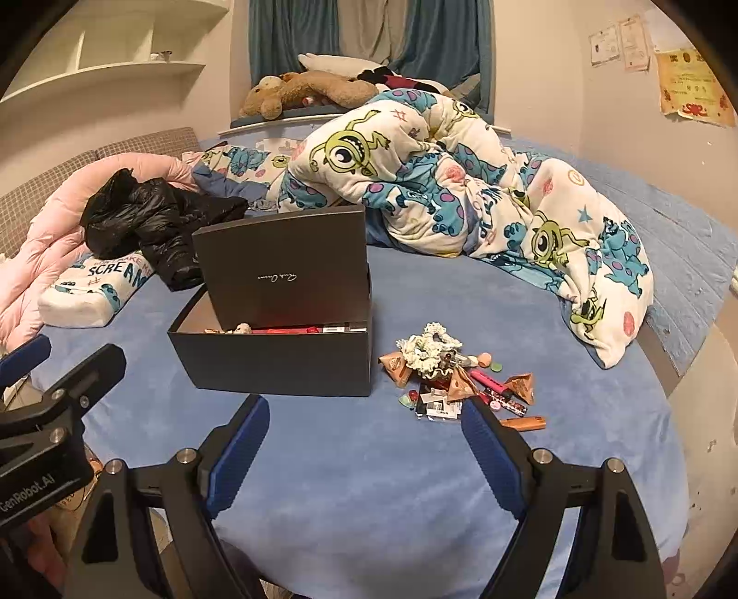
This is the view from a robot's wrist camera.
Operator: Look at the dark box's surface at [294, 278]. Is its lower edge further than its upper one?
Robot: yes
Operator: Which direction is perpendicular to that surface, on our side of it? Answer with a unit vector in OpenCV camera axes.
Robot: [0.03, 0.52, -0.85]
